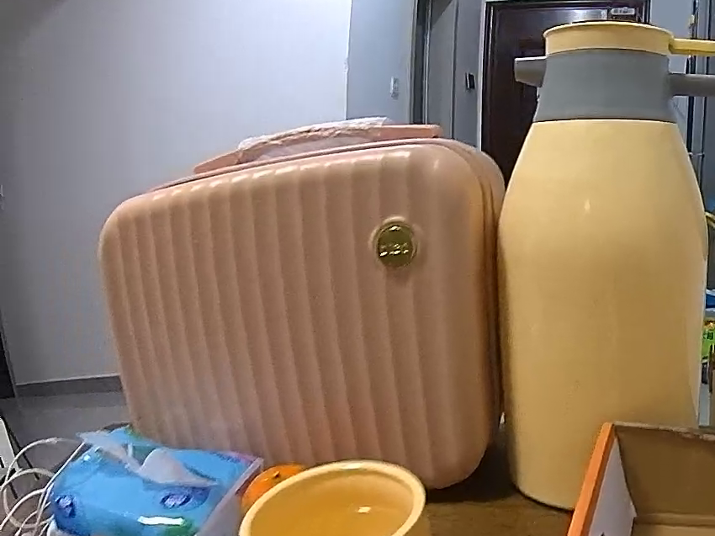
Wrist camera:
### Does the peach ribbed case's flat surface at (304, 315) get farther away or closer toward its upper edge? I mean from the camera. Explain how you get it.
Normal (right, down, forward): (-0.35, 0.18, -0.92)
Result: closer

